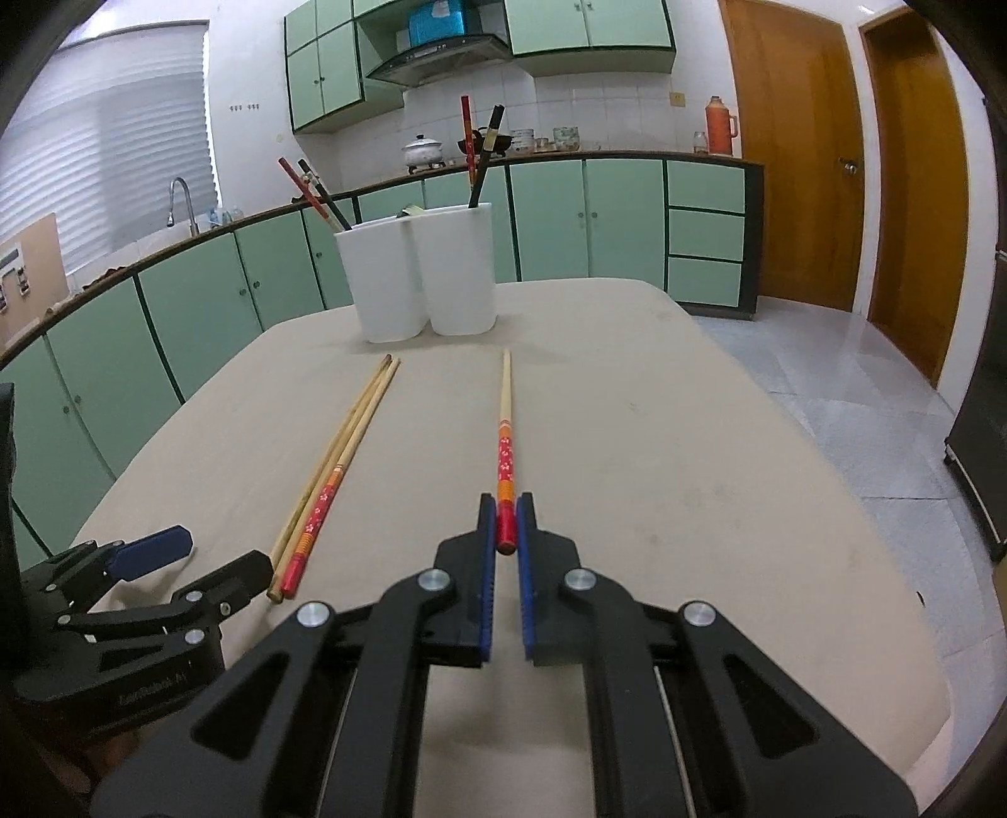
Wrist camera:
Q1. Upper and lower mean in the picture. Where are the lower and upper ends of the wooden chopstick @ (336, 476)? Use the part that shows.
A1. (283, 596) and (399, 358)

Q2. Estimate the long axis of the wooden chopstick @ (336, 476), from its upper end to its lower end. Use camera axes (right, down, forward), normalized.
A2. (-0.02, 0.54, -0.84)

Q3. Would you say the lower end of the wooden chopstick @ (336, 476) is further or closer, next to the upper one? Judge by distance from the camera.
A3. Closer

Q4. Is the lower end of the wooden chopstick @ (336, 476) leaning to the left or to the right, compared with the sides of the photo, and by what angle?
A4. Left by 26°

